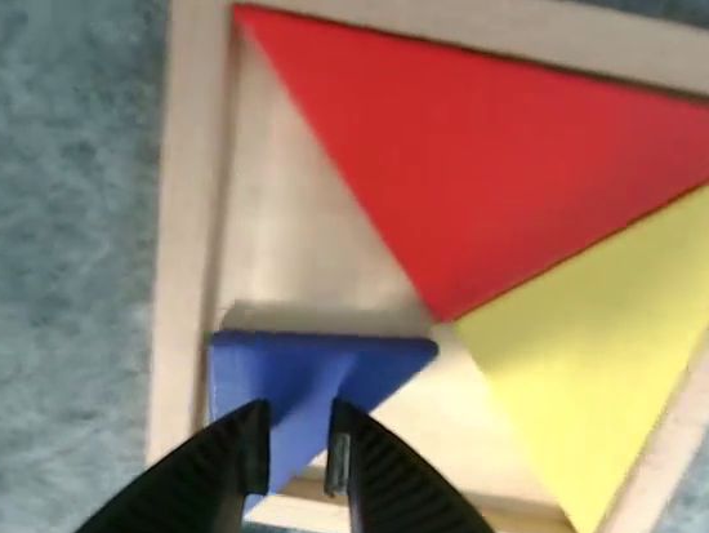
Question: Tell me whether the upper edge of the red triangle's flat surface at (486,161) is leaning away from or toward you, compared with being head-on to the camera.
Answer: Toward me.

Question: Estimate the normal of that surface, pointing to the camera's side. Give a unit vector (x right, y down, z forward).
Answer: x=0.04, y=0.33, z=-0.94

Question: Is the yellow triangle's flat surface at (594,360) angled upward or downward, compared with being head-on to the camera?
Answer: Downward.

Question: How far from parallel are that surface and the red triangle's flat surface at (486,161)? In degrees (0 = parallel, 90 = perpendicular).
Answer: 1 degree.

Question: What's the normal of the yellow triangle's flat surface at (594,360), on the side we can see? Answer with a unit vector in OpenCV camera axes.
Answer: x=0.04, y=0.34, z=-0.94

